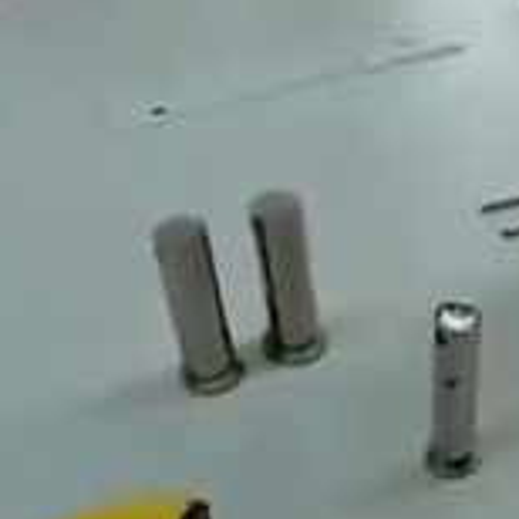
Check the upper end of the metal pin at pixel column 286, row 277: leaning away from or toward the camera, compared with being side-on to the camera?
Toward.

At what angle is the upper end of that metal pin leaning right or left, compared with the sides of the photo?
8° left.

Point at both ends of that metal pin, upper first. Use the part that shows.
column 276, row 190 and column 299, row 363

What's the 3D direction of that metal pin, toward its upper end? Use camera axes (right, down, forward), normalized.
[-0.12, -0.83, -0.55]

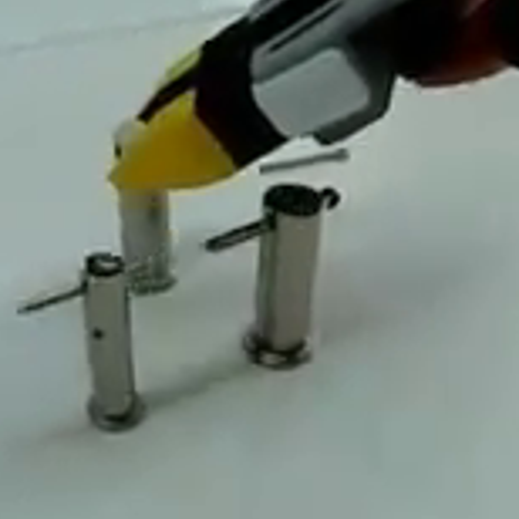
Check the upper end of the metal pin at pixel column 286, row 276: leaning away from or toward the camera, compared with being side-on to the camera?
Toward.

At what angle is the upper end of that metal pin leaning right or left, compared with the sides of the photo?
7° right.

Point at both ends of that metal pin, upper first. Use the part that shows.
column 297, row 183 and column 274, row 369

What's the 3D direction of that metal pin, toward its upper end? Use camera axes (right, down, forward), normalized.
[0.07, -0.79, -0.61]

